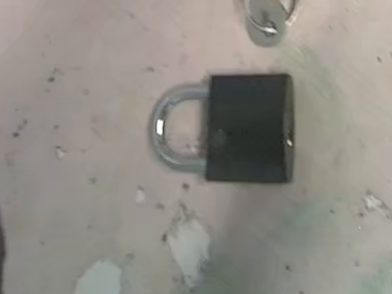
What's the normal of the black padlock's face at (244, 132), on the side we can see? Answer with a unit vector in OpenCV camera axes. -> [-0.34, -0.03, -0.94]
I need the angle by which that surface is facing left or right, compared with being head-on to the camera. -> 16° left
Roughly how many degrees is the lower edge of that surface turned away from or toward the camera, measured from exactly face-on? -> 2° toward
